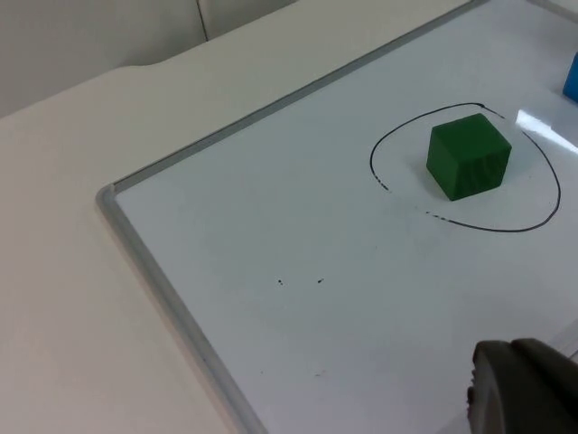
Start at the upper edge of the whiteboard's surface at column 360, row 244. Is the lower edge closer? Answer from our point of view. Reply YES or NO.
YES

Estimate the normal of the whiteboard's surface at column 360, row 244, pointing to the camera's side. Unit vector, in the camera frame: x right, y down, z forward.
(-0.12, -0.66, -0.74)

